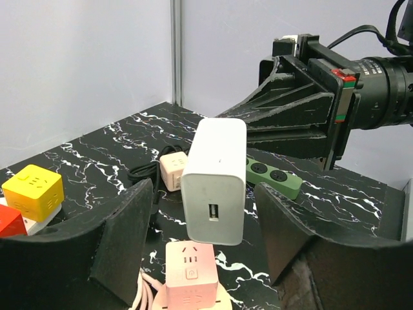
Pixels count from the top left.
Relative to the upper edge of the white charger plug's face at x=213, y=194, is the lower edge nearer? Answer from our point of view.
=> no
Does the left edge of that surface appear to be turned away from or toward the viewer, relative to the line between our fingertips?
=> away
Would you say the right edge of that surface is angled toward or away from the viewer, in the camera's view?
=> toward
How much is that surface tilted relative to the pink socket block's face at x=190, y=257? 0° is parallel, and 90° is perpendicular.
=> 88 deg
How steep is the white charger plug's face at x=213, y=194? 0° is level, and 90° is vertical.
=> 89 deg
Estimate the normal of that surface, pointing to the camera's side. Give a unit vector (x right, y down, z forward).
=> x=-0.16, y=0.54, z=-0.83
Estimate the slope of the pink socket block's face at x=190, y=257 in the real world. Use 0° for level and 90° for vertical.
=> 1 deg
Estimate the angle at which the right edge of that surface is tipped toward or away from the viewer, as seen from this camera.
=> 0 deg
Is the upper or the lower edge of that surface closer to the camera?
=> lower
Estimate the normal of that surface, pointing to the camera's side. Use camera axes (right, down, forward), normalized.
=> x=0.05, y=-0.81, z=-0.58
